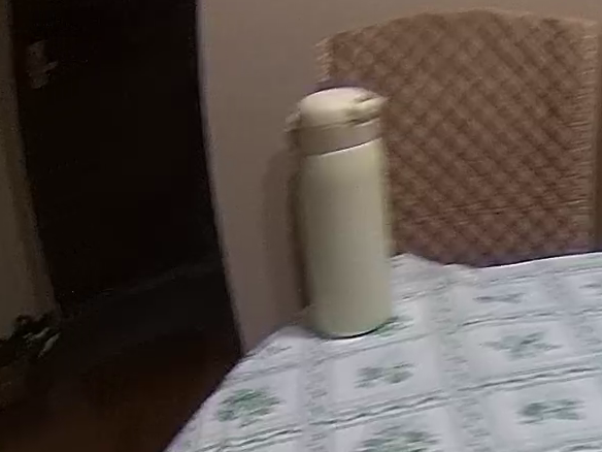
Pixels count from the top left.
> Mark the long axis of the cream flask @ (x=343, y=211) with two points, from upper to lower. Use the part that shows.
(x=343, y=86) and (x=350, y=337)
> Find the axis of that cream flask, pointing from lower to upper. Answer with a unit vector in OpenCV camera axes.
[-0.11, -0.95, -0.28]
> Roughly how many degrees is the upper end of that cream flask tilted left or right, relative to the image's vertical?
left by 2°
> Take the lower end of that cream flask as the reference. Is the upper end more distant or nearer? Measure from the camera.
nearer
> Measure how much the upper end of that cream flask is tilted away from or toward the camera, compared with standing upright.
away from the camera by 1°
